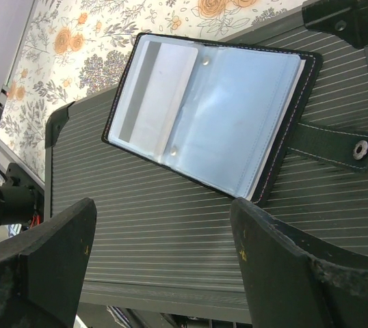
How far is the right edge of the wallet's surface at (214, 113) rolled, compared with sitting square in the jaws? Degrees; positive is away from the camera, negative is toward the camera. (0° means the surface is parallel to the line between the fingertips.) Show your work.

Normal (right, down, forward): (-0.49, -0.09, -0.87)
Line between the fingertips: (1.00, -0.01, 0.06)
Result: -32

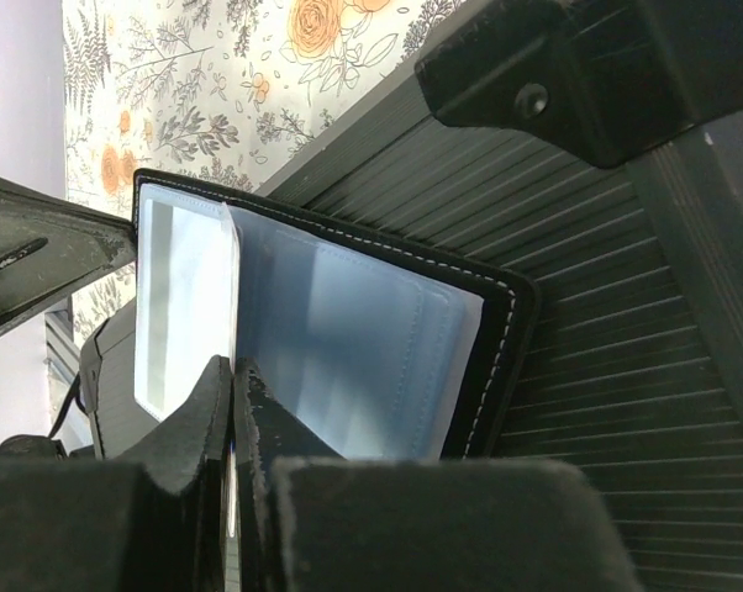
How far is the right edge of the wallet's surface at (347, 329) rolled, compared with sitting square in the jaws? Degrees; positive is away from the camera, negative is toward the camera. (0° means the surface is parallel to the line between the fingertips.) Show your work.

Normal (right, down, forward): (-0.63, 0.10, -0.77)
Line between the fingertips: (0.97, 0.00, 0.24)
Result: -53

